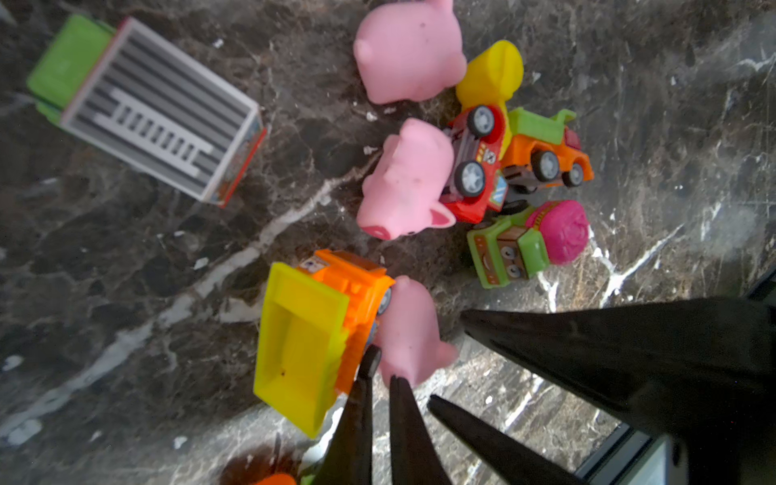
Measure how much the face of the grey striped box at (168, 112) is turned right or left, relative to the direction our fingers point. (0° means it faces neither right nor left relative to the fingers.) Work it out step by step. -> Normal (right, down, forward): x=0.39, y=0.09, z=-0.92
Fingers: x=-0.02, y=-0.47, z=0.88
Result: 23 deg right
